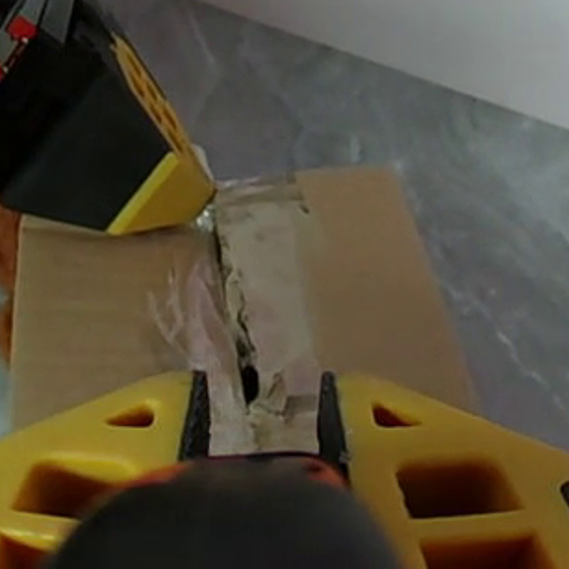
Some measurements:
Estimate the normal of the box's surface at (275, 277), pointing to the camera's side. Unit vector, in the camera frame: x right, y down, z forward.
x=0.00, y=-0.59, z=-0.81
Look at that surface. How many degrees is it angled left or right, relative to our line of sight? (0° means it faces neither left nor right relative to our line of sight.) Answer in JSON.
{"direction": "left", "degrees": 1}
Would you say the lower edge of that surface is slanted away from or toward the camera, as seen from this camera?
toward
